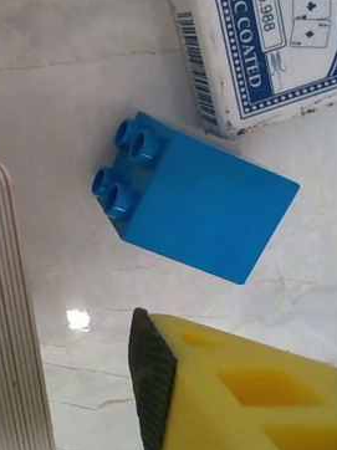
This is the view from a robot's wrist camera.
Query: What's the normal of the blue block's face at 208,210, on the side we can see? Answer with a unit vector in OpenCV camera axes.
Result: x=0.32, y=0.39, z=-0.87
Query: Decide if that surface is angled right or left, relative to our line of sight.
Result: Right.
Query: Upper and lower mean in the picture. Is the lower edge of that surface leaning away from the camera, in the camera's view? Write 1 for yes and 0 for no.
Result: 1
